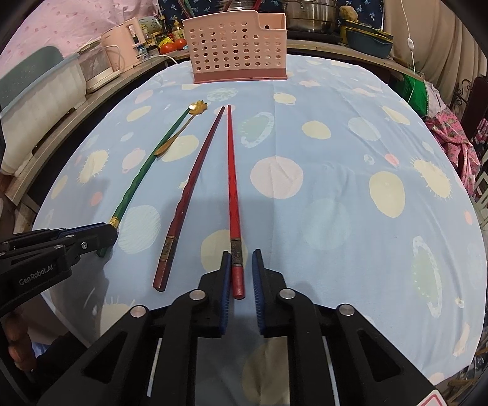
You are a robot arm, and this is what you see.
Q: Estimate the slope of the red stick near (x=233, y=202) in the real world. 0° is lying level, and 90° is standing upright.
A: 1°
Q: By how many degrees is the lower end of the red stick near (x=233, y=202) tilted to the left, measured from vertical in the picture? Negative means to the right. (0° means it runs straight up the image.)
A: -3
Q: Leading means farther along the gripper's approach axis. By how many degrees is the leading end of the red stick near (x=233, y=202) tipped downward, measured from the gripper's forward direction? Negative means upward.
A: -40
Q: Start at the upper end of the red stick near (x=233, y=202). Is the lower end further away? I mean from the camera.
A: no
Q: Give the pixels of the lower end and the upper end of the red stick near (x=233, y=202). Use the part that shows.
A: (x=239, y=299) and (x=229, y=104)
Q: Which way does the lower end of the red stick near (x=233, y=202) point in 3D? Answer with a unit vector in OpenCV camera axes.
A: [0.07, 0.80, -0.60]
